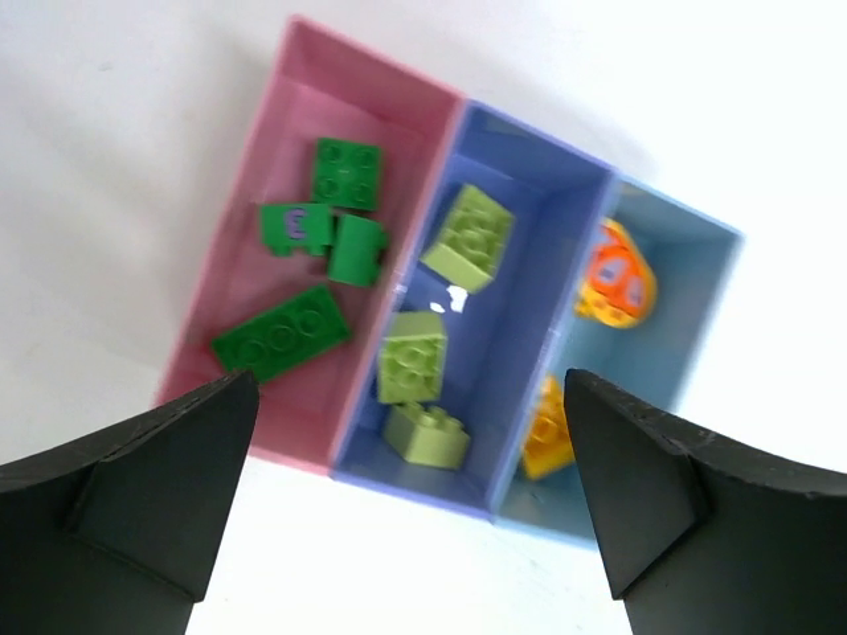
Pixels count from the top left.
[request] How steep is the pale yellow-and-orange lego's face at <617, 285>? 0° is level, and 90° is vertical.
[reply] 1 degree
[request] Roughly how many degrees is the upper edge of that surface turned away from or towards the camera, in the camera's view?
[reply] towards by 4 degrees
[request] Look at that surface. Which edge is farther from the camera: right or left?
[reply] right
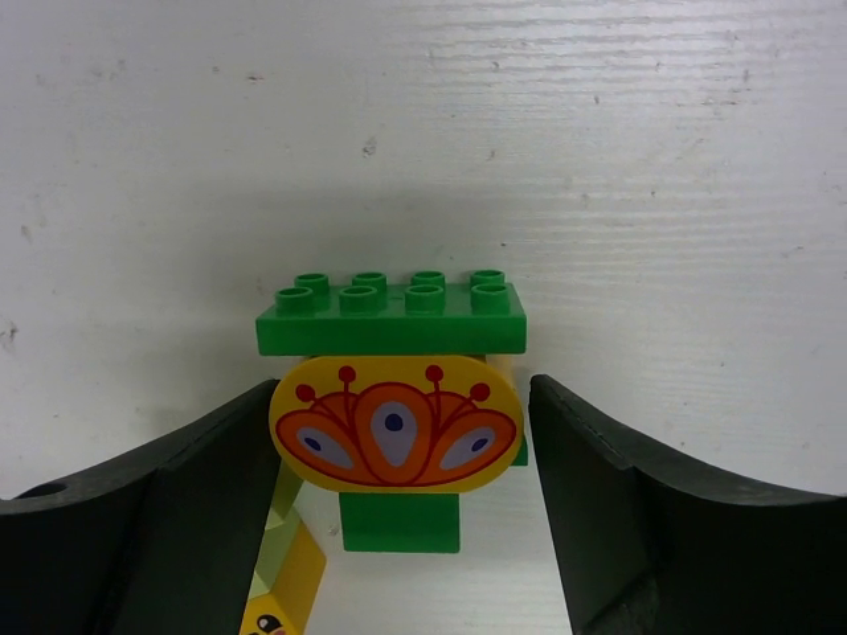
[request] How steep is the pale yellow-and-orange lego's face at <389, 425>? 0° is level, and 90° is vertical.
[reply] 1 degree
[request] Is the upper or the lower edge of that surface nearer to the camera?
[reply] upper
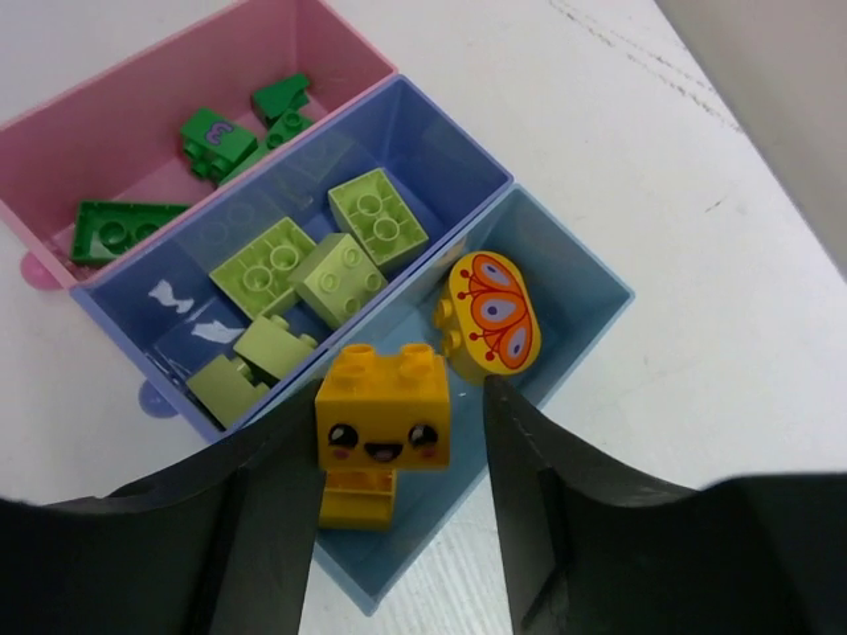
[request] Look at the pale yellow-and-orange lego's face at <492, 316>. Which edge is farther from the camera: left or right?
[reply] right
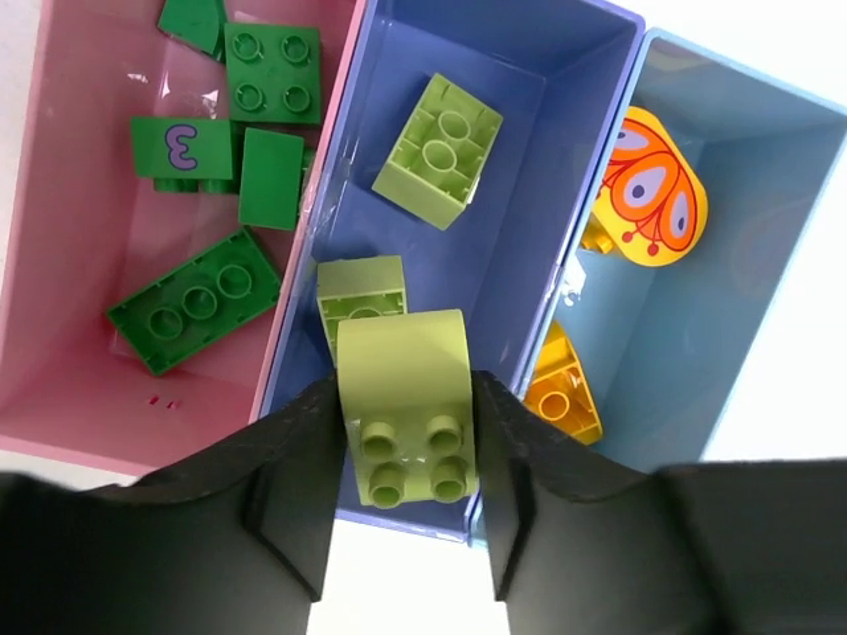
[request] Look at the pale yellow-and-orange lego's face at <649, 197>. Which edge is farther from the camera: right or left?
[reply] right
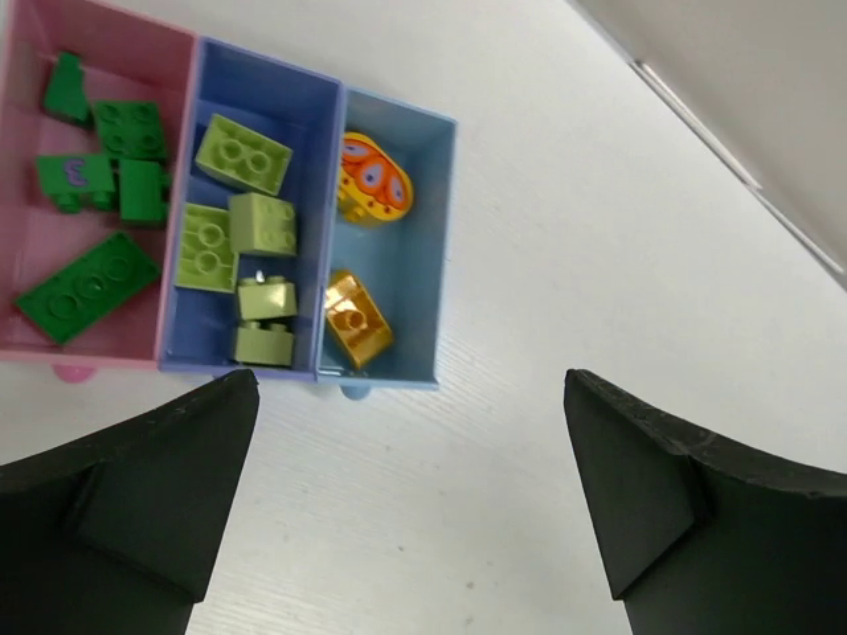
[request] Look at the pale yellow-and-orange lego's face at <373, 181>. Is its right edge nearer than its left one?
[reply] nope
